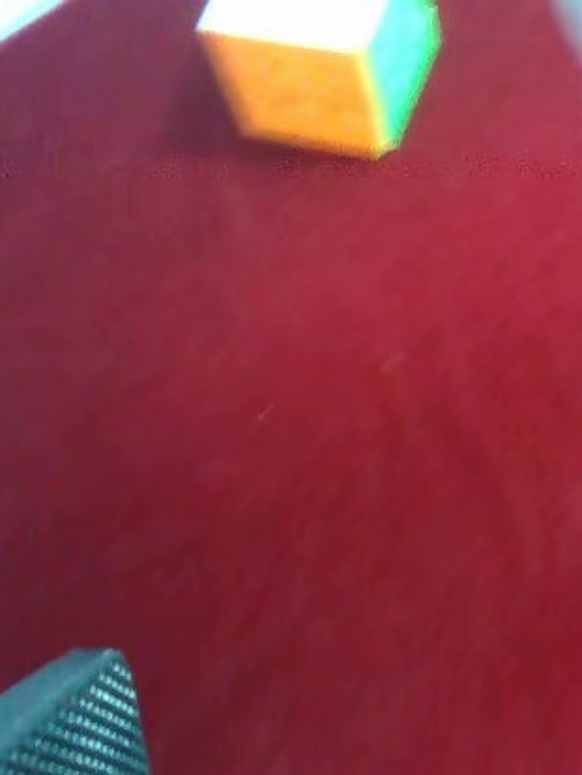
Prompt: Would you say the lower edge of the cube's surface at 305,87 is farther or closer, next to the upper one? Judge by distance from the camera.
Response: Farther.

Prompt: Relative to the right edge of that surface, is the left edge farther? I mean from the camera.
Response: Yes.

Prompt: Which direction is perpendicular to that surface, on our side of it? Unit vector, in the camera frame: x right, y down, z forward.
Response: [-0.33, 0.82, -0.47]

